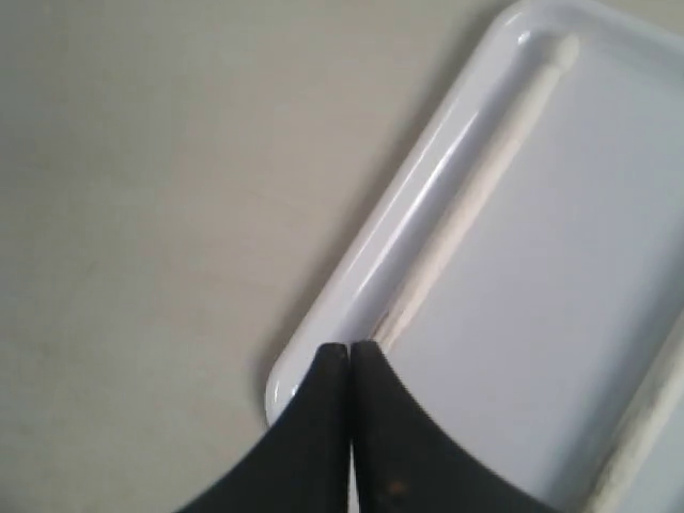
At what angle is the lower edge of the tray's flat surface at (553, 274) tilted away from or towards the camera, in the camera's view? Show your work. Normal (right, down, forward): (-0.32, -0.06, -0.95)
Result: 2° towards the camera.
